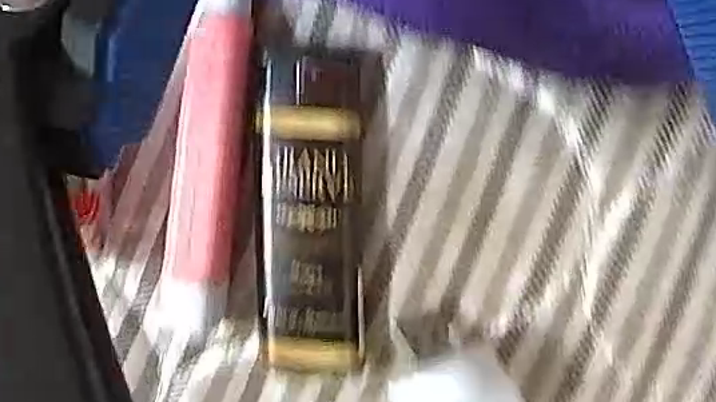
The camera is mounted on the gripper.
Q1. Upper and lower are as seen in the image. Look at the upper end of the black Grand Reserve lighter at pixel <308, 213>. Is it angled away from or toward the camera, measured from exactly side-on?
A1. Toward.

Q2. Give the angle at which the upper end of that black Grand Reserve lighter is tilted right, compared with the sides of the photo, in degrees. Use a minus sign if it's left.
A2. 1

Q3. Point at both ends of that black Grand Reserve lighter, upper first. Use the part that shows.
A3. <313, 50> and <306, 372>

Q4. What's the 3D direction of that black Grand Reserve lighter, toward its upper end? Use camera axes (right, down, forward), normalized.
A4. (0.03, -0.99, -0.14)

